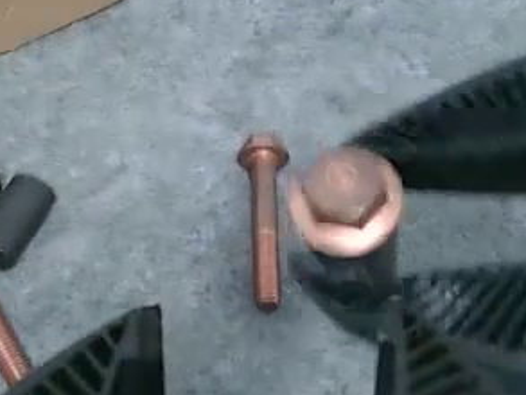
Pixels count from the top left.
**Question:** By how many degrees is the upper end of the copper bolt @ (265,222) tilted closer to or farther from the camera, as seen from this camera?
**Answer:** 33° farther

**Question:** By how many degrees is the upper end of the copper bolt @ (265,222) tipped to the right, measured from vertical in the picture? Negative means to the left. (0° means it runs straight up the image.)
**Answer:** -2

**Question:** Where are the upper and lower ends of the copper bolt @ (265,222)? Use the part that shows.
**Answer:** (262,133) and (267,311)

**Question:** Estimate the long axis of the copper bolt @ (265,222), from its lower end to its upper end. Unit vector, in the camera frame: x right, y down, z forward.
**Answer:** (-0.02, -0.82, 0.56)

